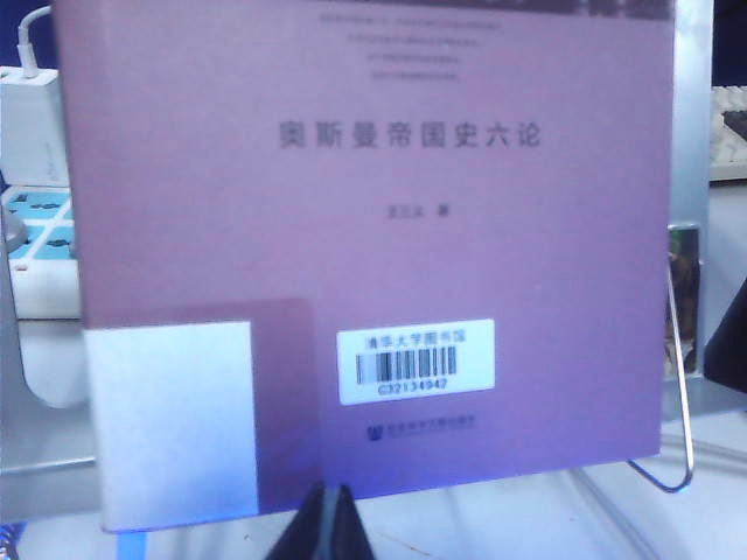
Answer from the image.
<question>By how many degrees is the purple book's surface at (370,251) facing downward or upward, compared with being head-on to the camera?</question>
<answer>Down by 4°.</answer>
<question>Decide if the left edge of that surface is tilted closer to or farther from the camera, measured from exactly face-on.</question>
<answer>Closer.</answer>
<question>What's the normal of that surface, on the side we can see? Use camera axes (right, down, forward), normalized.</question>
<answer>[0.23, 0.12, -0.97]</answer>
